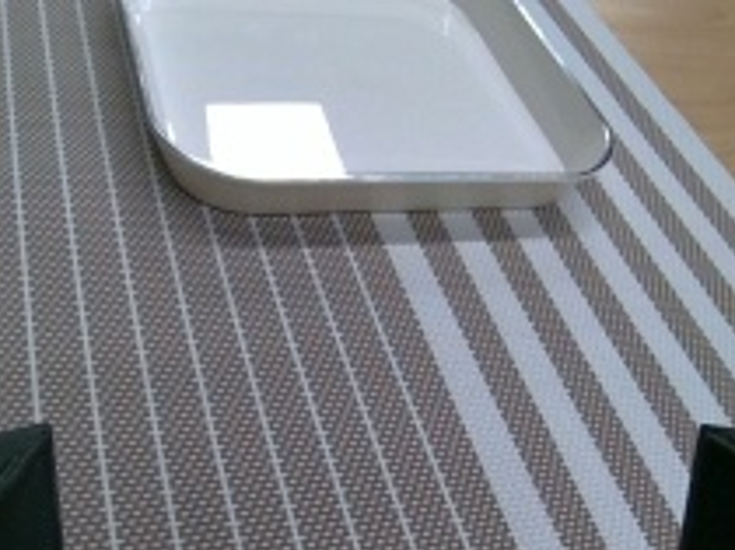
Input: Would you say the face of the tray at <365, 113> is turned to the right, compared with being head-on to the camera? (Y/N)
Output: Y
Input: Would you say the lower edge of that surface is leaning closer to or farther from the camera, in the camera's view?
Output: closer to the camera
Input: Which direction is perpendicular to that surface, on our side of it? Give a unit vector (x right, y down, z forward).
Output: [0.23, -0.70, -0.67]
